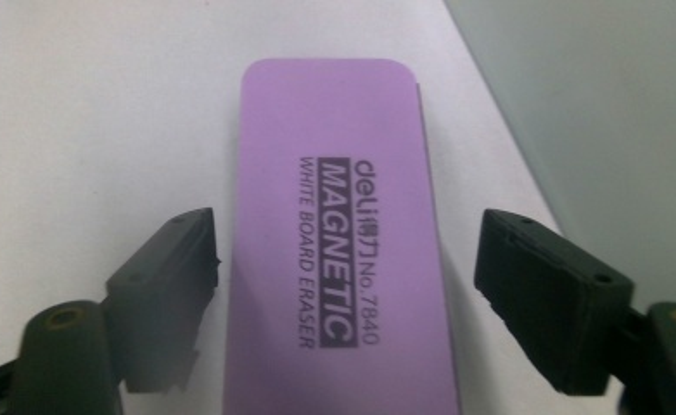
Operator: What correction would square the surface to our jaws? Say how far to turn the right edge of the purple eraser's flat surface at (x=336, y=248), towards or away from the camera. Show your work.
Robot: Normal (right, down, forward): x=0.03, y=-0.34, z=-0.94
Line between the fingertips: x=1.00, y=0.01, z=0.07
Result: Turn it away from the camera by 2°
